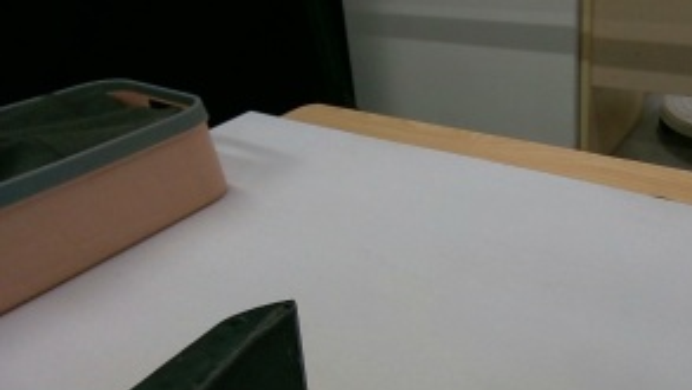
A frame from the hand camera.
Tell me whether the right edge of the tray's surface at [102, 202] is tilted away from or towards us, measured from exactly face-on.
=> away
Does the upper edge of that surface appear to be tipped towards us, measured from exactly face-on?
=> yep
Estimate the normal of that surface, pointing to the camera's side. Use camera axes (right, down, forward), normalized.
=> (0.71, 0.30, -0.63)
